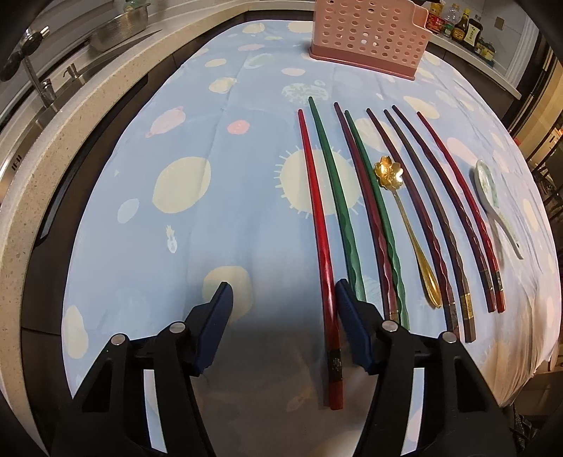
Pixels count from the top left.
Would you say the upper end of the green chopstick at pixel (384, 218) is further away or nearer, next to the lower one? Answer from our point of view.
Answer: further away
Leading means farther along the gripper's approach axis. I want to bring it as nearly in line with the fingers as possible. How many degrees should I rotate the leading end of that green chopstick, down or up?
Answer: turn it 51 degrees down
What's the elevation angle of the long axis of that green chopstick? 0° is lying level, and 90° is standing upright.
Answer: 0 degrees
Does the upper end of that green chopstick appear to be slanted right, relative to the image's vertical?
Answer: no
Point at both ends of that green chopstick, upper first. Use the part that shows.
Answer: (345, 110) and (404, 330)
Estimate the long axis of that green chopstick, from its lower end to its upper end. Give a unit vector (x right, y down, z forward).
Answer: (-0.06, -0.91, 0.40)
